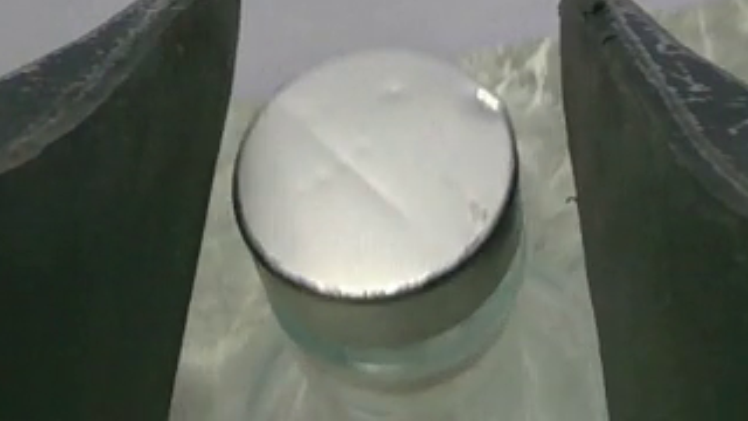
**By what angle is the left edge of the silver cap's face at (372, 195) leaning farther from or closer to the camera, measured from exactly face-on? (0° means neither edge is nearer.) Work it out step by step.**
Normal (right, down, forward): (-0.12, -0.48, -0.87)
Result: 8° farther.

